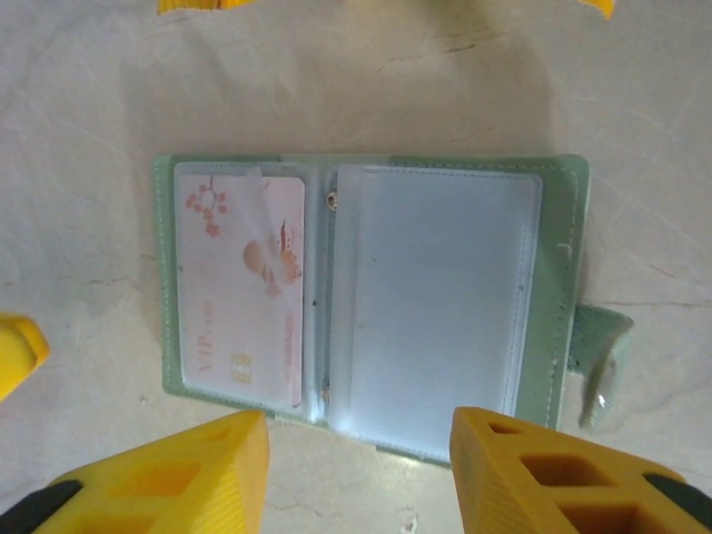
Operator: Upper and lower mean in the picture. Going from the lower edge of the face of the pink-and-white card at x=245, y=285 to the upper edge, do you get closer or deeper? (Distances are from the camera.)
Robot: Closer
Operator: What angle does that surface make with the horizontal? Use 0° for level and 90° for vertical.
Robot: 1 degree
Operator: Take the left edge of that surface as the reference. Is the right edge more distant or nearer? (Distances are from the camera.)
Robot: Nearer
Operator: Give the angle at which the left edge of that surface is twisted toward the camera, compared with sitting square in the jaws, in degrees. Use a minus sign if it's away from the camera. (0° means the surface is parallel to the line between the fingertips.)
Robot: -22
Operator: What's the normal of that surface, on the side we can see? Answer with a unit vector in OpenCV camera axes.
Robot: x=-0.37, y=0.15, z=-0.92
